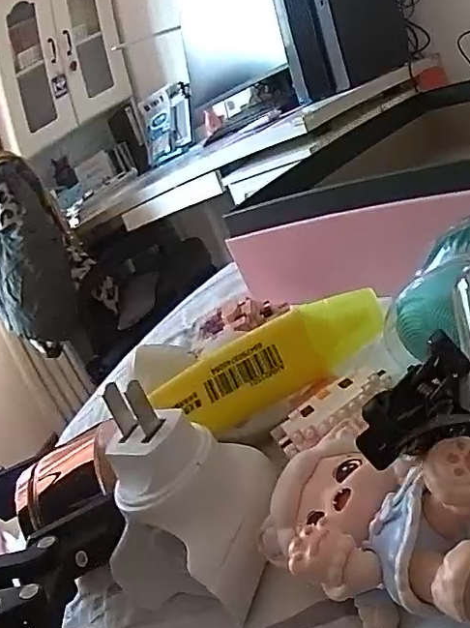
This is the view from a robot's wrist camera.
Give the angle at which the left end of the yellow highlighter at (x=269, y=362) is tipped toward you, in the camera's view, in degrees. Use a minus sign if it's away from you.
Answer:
5
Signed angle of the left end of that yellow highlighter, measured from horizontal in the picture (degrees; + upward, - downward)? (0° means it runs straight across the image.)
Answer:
-28
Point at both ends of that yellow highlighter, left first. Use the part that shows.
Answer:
(x=160, y=424) and (x=383, y=305)
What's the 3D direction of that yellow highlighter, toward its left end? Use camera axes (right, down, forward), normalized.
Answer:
x=-0.91, y=0.40, z=-0.07
